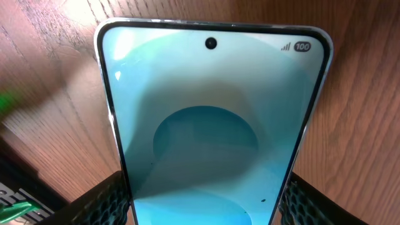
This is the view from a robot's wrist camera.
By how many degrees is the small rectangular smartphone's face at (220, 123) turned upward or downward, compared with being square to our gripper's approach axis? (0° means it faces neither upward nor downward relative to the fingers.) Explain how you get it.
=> Normal (right, down, forward): [-0.07, 0.47, -0.88]
Fingers: [0.01, -0.44, 0.90]
Result: Downward by 2 deg
